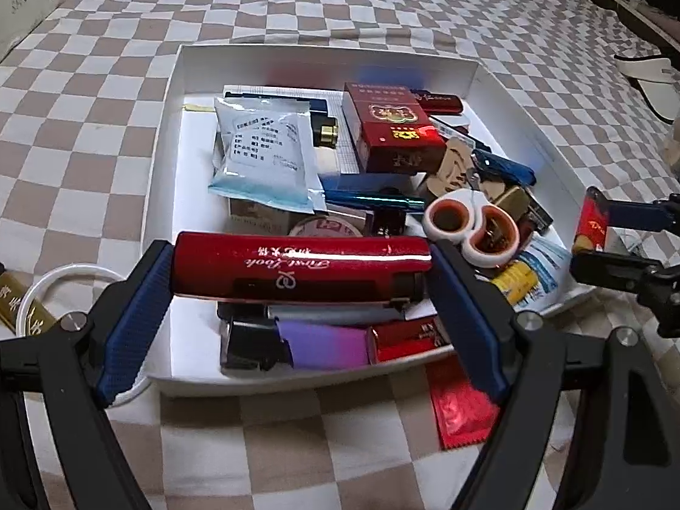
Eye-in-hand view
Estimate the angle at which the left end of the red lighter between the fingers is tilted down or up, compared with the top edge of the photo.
up by 1°
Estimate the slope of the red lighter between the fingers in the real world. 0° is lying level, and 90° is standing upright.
8°
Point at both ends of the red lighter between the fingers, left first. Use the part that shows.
(x=171, y=265) and (x=431, y=268)
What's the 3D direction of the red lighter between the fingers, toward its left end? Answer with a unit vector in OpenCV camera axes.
x=-0.99, y=0.00, z=-0.10
